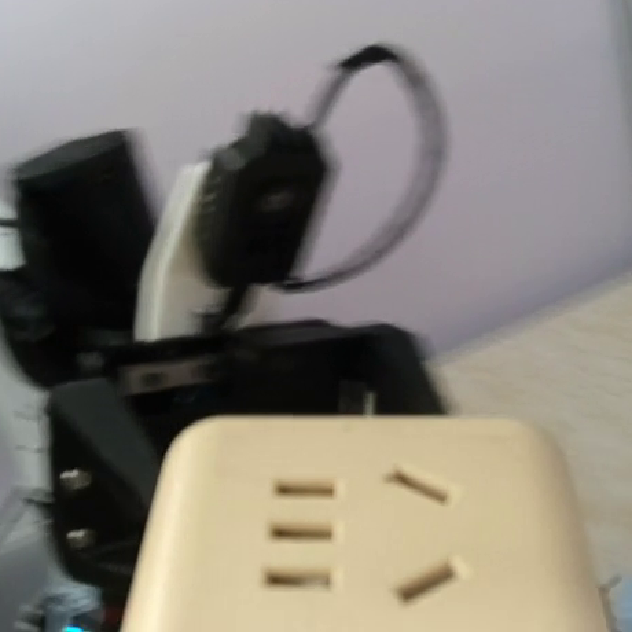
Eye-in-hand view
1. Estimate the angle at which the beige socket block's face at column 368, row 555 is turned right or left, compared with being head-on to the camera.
Left by 1°.
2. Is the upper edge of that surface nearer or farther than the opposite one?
Farther.
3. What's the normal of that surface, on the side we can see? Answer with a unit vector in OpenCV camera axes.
x=-0.05, y=-0.88, z=-0.48
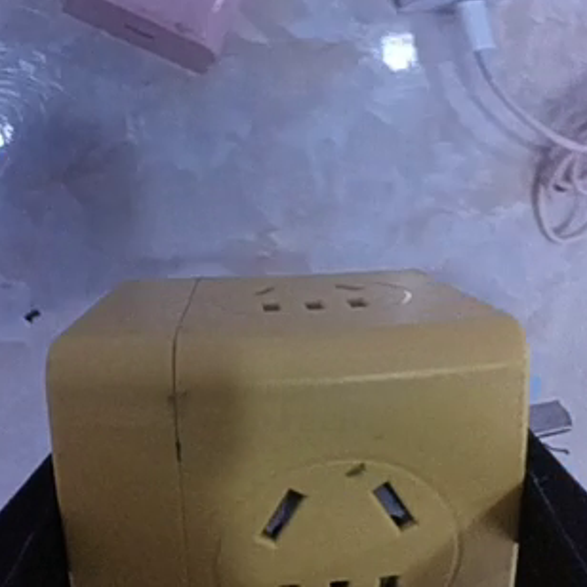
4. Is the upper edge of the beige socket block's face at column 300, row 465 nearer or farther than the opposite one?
Nearer.
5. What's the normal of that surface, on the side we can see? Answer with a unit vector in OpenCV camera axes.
x=0.06, y=0.18, z=-0.98
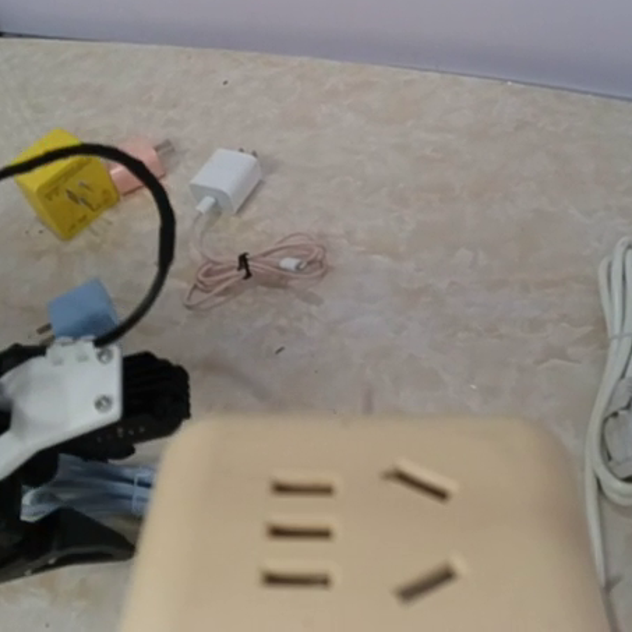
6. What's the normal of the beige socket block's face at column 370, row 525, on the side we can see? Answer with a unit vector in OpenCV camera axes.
x=-0.05, y=-0.78, z=-0.63
